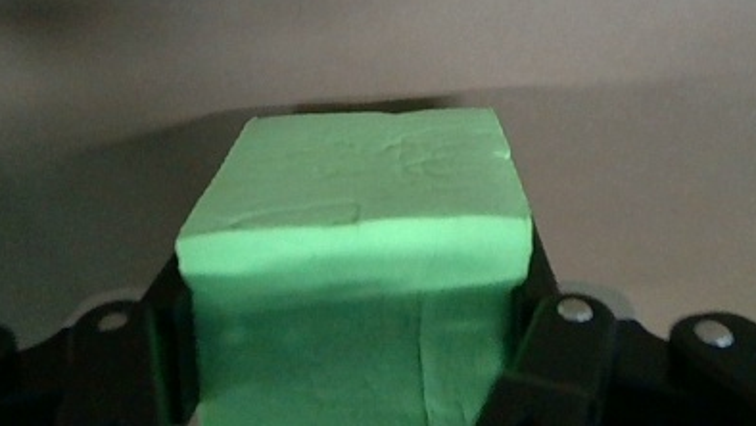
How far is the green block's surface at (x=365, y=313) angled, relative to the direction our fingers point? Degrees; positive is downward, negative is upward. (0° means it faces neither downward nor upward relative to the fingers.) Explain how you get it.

Normal (right, down, forward): (-0.06, 0.42, -0.90)
Fingers: (0.04, -0.42, 0.91)
Result: 0

